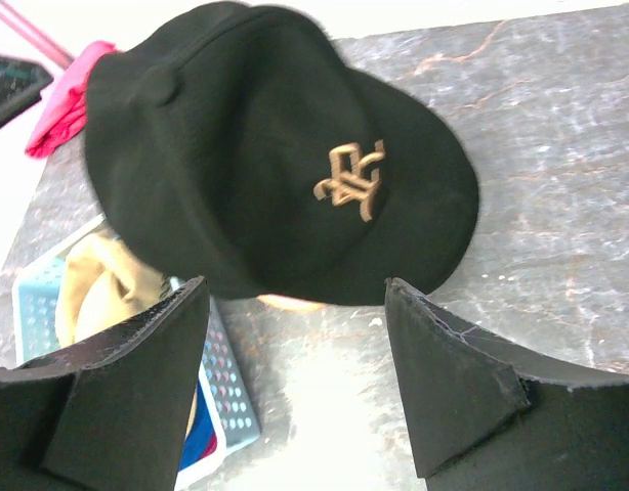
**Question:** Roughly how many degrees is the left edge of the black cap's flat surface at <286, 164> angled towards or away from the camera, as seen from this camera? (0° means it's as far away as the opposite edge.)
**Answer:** towards the camera by 34 degrees

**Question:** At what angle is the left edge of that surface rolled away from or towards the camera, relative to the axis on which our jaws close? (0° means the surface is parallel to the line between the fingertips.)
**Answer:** towards the camera by 35 degrees

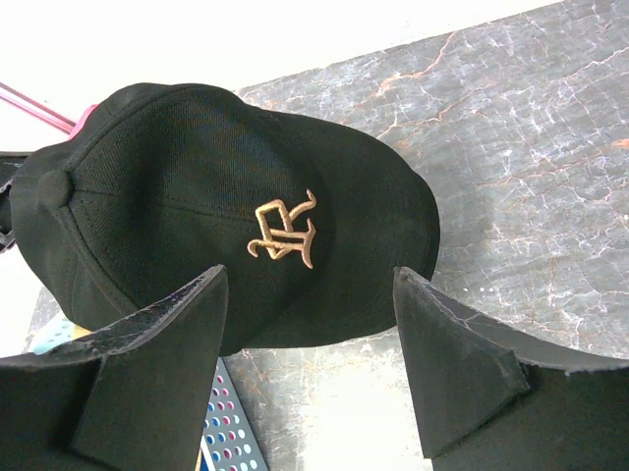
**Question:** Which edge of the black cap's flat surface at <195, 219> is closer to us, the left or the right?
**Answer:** the left edge

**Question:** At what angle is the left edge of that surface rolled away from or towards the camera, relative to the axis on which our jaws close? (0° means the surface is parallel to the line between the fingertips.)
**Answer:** towards the camera by 32 degrees

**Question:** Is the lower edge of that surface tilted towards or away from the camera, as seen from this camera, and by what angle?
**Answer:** towards the camera by 2 degrees

